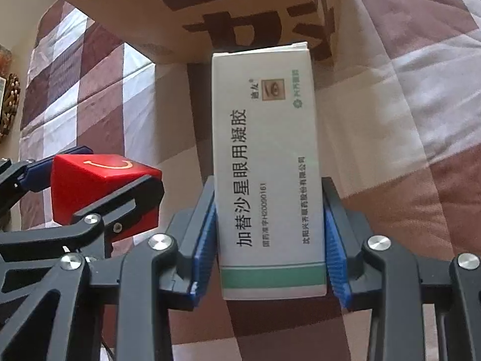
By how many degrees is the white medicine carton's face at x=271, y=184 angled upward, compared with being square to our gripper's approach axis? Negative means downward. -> 28
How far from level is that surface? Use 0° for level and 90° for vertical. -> 17°
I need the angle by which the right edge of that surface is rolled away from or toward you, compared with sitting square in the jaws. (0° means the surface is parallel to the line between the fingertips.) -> 4° toward
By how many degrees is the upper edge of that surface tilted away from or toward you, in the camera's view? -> 2° toward
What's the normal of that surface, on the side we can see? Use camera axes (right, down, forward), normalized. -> x=-0.15, y=0.02, z=-0.99
